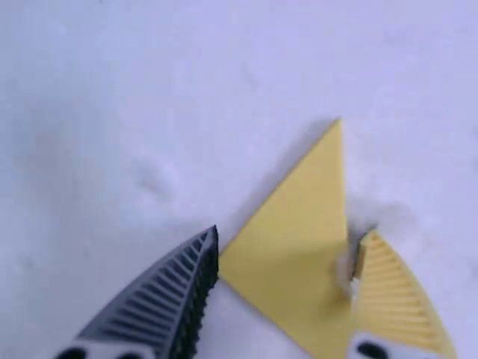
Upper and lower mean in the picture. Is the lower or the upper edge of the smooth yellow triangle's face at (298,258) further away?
lower
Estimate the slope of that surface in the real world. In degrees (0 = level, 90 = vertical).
0°
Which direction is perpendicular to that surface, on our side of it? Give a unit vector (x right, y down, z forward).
(-0.16, 0.10, -0.98)
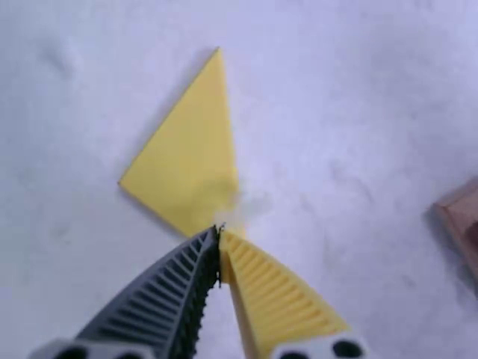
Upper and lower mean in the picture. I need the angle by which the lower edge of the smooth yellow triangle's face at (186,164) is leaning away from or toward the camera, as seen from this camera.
3° away
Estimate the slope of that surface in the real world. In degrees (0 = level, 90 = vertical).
1°
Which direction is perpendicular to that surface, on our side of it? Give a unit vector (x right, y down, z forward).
(0.02, 0.10, -0.99)
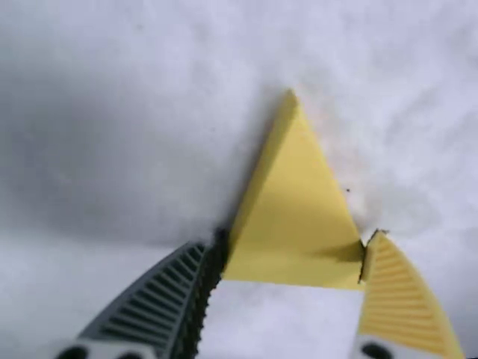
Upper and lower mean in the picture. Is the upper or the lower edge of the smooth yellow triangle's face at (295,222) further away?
lower
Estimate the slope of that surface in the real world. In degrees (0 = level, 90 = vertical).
7°
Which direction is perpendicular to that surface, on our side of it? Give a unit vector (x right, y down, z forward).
(0.08, 0.55, -0.83)
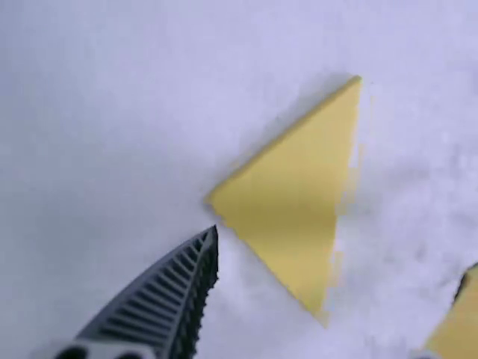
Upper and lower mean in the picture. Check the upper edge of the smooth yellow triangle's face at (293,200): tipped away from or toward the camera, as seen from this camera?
toward
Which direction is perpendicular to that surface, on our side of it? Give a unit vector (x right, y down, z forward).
(-0.03, 0.31, -0.95)
